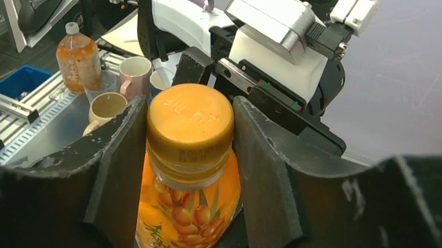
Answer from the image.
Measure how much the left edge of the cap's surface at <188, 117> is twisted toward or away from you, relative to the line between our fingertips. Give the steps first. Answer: Normal (right, down, forward): [0.04, -0.66, -0.75]
Line between the fingertips: [1.00, -0.02, 0.08]
Result: 0 deg
